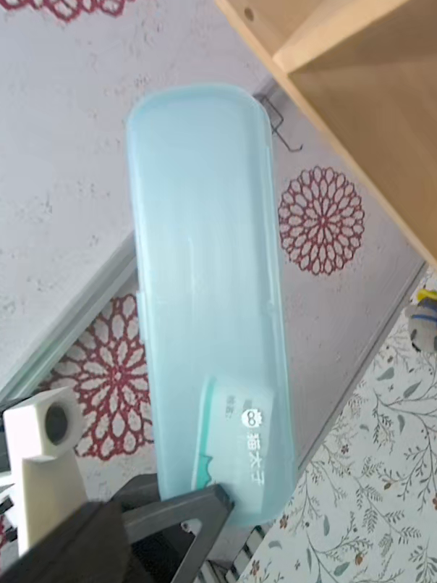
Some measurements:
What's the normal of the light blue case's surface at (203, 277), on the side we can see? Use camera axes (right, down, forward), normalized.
x=-0.32, y=0.14, z=-0.94
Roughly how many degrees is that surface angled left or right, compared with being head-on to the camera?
20 deg left.
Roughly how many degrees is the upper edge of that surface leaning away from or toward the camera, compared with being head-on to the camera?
7 deg toward the camera.
